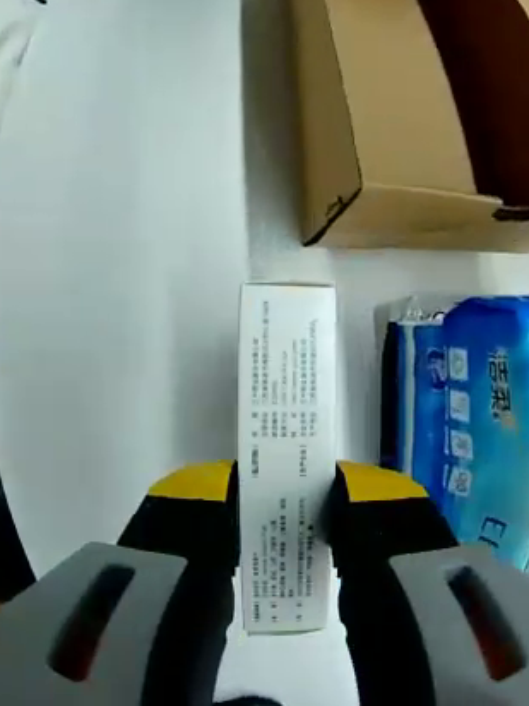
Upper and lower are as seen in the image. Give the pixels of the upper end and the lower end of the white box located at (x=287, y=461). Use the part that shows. (x=288, y=285) and (x=283, y=632)
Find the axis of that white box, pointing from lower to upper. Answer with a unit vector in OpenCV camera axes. x=0.01, y=-1.00, z=0.06
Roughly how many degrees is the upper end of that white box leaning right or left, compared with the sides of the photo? 1° right
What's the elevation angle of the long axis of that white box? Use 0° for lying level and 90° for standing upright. 7°
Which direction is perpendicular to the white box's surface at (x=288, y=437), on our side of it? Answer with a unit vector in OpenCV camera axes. x=0.02, y=-0.05, z=-1.00
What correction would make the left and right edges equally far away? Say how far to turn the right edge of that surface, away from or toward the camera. turn it 5° toward the camera
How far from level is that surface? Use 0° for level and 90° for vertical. 9°
